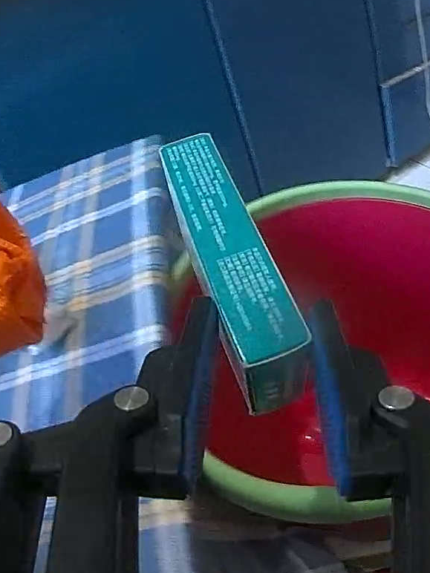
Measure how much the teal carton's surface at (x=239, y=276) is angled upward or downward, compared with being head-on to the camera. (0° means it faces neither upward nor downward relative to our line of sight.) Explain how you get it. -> Normal (right, down, forward): x=-0.11, y=-0.53, z=-0.84
Result: Up by 33°
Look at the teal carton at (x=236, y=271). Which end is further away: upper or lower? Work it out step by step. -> Ends: upper (x=184, y=136); lower (x=292, y=403)
Axis, lower to upper (right, down, forward): x=-0.29, y=-0.81, z=0.51
Result: Upper
